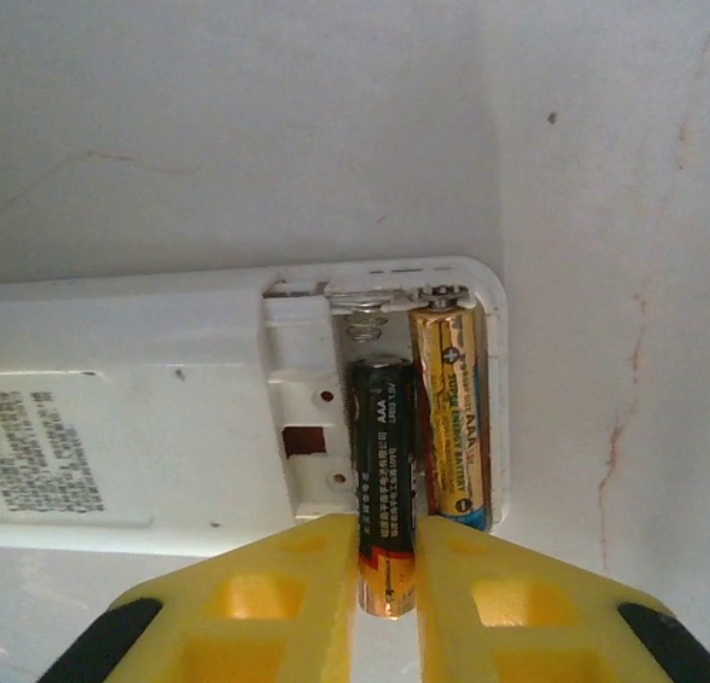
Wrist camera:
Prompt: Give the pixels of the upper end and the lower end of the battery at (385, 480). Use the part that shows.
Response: (383, 356) and (387, 618)

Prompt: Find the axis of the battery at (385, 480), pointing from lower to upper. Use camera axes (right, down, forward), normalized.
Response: [-0.02, -0.98, -0.19]

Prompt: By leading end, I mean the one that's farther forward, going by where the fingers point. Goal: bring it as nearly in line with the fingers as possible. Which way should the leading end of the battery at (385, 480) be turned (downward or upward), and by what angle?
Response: turn it down by 74°

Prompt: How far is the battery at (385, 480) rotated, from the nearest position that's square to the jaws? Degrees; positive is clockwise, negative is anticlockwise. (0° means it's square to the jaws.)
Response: -1

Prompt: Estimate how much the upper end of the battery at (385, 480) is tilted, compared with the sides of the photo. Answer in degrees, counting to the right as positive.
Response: -1

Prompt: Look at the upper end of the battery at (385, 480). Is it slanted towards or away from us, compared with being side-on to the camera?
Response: towards

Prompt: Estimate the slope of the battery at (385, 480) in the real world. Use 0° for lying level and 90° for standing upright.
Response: 10°

